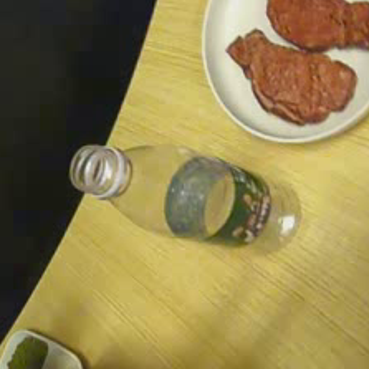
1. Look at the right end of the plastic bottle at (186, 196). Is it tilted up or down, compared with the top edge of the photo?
down
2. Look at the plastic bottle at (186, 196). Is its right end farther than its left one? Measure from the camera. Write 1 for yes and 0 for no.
1
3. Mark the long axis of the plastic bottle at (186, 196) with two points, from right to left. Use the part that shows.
(294, 232) and (72, 162)
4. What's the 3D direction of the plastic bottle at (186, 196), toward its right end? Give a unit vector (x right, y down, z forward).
x=0.72, y=0.25, z=0.65
